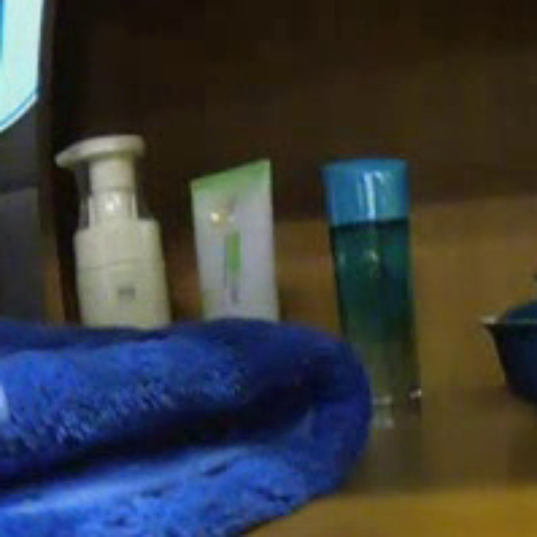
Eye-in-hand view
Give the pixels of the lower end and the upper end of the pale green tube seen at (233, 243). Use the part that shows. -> (241, 323) and (228, 163)
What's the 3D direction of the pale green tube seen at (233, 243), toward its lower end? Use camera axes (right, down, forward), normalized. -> (0.11, 0.97, -0.24)
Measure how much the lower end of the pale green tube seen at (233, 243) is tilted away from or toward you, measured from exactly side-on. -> 16 degrees toward
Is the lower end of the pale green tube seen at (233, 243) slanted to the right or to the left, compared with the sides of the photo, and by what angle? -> 5 degrees right
